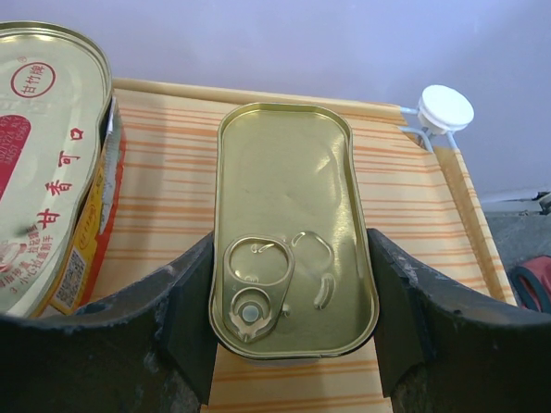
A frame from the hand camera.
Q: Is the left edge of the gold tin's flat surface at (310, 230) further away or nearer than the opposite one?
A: nearer
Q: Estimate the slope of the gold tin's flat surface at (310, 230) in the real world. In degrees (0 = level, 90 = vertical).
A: 3 degrees
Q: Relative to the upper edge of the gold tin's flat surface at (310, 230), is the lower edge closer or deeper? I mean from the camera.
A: closer
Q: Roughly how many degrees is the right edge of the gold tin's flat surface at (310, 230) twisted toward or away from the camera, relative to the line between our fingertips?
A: 8 degrees away
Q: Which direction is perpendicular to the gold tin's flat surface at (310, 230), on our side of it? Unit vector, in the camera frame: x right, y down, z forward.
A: (0.08, -0.55, -0.83)
